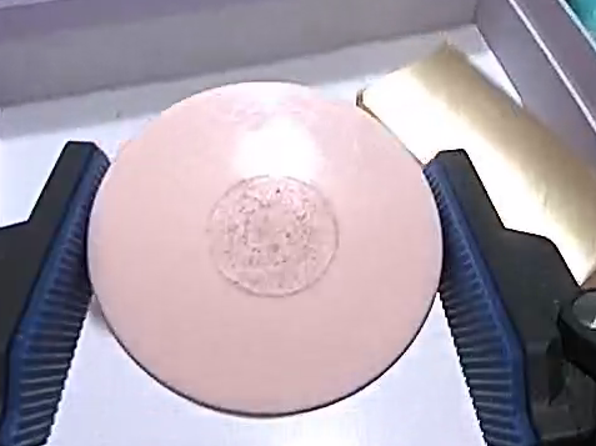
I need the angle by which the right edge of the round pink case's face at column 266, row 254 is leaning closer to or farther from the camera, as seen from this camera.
farther from the camera by 3 degrees
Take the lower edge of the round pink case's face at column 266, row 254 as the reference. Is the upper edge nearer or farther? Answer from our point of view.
farther
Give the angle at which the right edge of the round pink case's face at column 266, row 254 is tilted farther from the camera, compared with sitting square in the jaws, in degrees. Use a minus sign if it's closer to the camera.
1
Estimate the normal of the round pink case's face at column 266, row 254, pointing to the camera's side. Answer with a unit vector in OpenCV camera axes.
(0.08, -0.26, -0.96)
